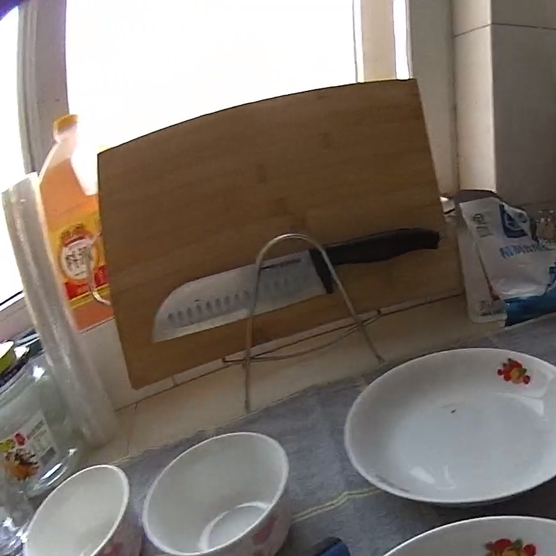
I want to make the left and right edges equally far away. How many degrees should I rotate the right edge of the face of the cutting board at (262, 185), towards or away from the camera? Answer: turn it 2 deg away from the camera
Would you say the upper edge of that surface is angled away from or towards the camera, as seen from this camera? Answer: away from the camera
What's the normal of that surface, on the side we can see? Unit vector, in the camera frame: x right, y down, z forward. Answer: (-0.01, -0.11, -0.99)
